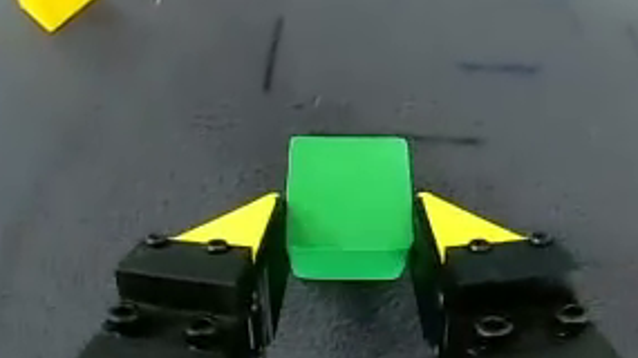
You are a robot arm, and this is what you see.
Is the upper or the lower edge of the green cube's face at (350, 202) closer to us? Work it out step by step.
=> Normal (right, down, forward): (-0.07, -0.39, -0.92)
Result: Lower
